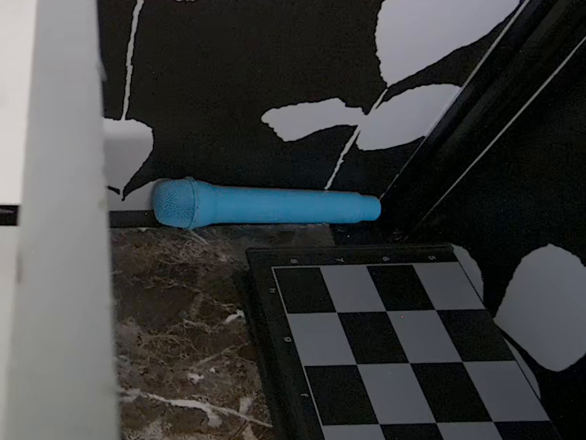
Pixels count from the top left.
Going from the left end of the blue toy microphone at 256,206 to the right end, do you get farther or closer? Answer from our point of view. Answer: farther
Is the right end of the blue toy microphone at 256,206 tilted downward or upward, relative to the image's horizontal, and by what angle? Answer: 1° down
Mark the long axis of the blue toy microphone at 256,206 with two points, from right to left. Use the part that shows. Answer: 380,209 and 152,204
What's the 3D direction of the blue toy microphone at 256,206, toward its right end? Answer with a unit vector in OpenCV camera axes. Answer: (0.84, 0.00, 0.55)
